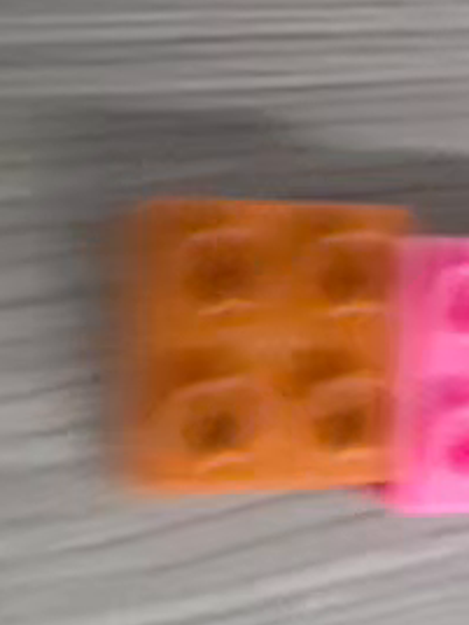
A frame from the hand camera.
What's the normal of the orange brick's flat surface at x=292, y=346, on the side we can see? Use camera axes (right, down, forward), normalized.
[0.13, -0.05, -0.99]
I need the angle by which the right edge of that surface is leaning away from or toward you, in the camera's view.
away from me by 9 degrees
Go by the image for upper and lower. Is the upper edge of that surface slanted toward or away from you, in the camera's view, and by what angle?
away from me by 2 degrees
